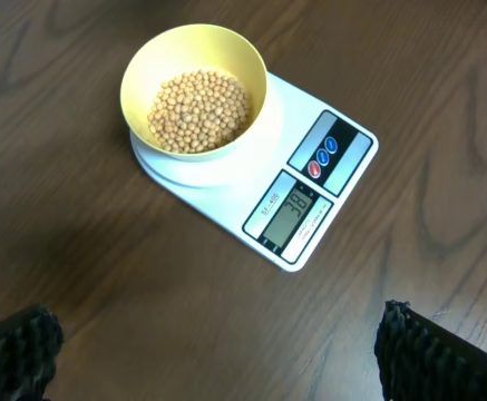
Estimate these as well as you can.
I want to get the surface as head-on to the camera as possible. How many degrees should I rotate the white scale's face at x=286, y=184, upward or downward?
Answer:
turn it downward by 17°
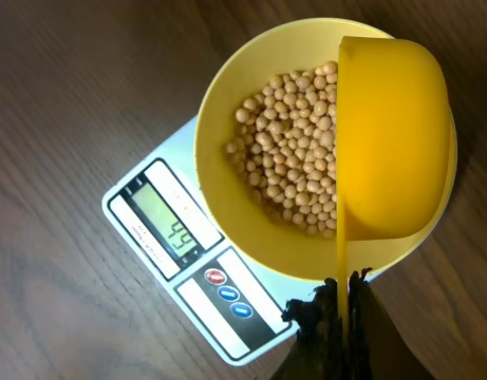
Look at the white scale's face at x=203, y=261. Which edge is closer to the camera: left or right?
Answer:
the right edge
